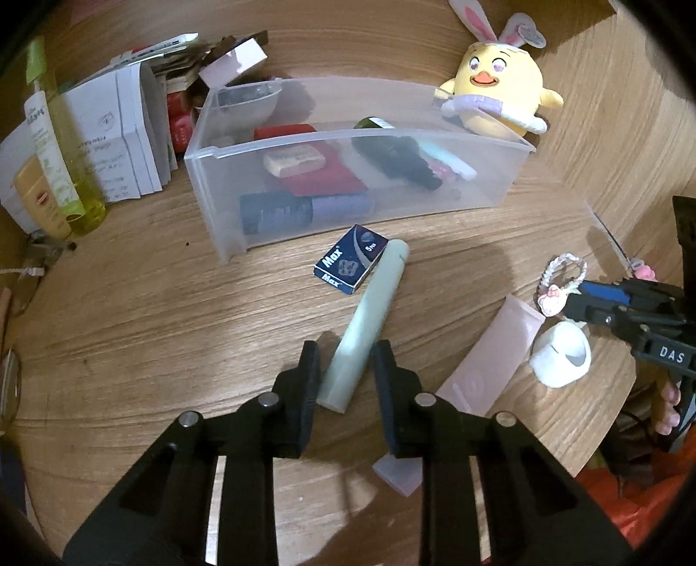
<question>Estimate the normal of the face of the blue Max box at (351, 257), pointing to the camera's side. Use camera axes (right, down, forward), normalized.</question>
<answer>x=0.10, y=-0.55, z=-0.83</answer>
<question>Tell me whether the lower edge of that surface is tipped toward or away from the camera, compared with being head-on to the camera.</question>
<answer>Toward</answer>
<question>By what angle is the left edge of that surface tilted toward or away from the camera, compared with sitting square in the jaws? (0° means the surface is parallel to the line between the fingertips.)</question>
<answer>5 degrees toward</answer>
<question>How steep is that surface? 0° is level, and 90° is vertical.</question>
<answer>2 degrees</answer>
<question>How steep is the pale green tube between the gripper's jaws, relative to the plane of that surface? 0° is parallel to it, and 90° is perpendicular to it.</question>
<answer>1 degree</answer>
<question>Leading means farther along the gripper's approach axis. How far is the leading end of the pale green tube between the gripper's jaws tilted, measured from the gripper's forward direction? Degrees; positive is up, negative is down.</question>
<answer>38</answer>
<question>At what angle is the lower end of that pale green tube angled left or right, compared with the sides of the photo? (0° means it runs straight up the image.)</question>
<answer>24 degrees left</answer>
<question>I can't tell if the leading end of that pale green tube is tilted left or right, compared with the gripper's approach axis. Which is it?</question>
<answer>Right</answer>
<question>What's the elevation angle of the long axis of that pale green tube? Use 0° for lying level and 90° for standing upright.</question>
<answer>1 degree</answer>
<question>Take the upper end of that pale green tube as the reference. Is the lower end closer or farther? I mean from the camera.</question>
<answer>Closer</answer>
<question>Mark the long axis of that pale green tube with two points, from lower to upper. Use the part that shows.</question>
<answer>(327, 408) and (402, 240)</answer>
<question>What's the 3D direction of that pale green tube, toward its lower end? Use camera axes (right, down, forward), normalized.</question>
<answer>x=-0.39, y=0.74, z=-0.55</answer>
